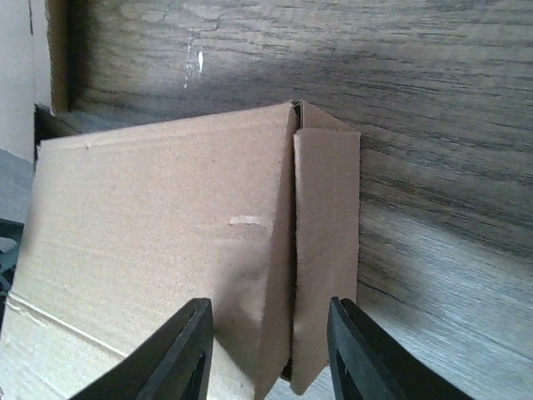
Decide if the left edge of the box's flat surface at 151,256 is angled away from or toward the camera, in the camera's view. Away.
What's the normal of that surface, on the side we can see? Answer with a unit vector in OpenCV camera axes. [-0.54, -0.15, -0.83]
